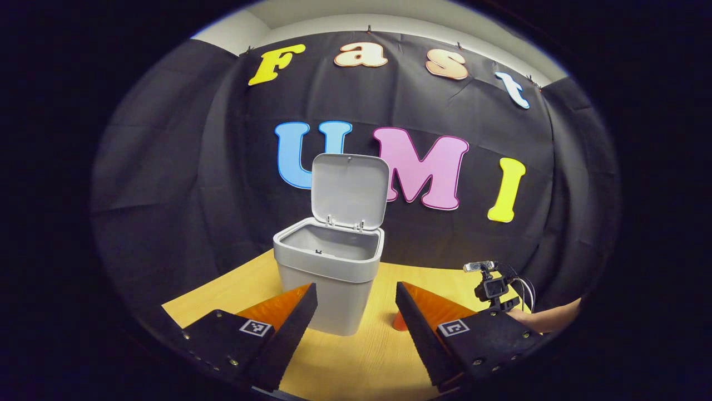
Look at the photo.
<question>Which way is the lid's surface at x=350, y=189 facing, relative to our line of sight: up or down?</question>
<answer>down</answer>
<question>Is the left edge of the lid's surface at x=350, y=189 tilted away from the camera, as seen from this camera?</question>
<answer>yes</answer>
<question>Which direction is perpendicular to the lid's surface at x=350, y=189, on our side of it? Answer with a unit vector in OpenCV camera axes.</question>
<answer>[-0.17, 0.25, -0.95]</answer>
